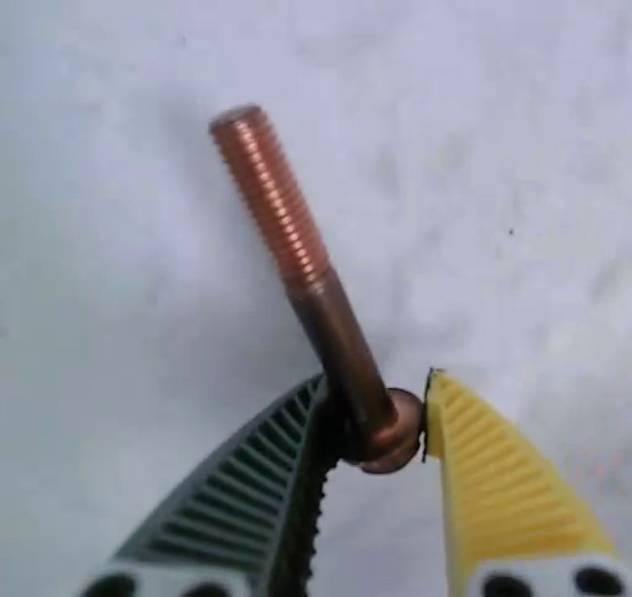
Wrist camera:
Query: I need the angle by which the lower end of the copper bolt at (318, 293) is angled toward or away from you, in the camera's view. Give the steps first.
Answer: Ends: lower (403, 466); upper (228, 111)
Axis, upper to lower (right, down, forward): [0.42, 0.85, 0.33]
Result: 21° away
